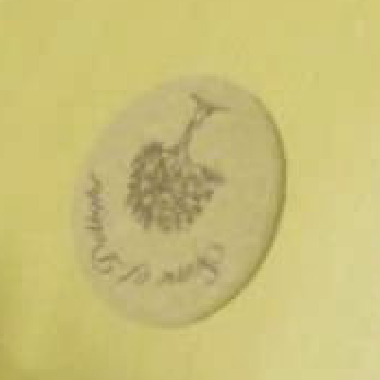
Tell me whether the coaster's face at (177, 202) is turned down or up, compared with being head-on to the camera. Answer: Up.
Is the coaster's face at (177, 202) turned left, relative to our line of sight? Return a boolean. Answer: True
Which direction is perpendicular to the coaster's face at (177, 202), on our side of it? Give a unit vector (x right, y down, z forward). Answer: x=-0.58, y=-0.34, z=-0.74
